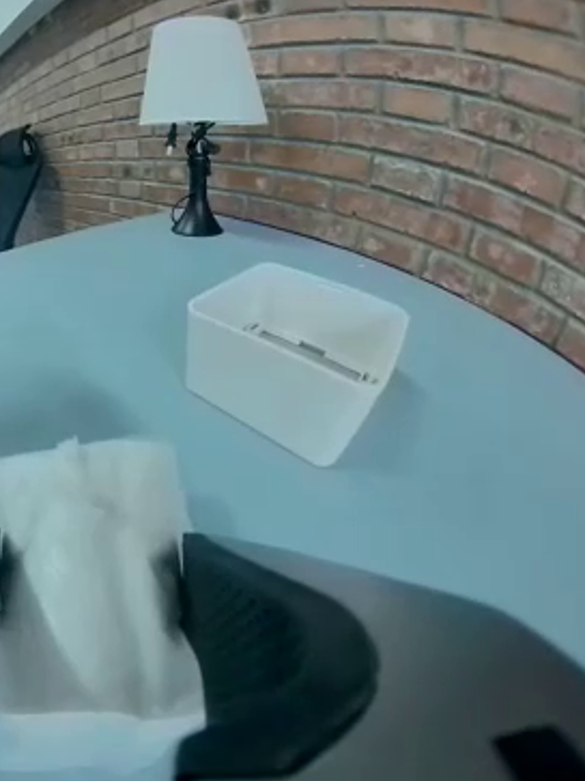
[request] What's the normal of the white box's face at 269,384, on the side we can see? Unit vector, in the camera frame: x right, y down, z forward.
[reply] (-0.40, 0.50, -0.77)
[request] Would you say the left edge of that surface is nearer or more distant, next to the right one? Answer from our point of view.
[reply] more distant
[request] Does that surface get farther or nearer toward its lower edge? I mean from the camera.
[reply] farther
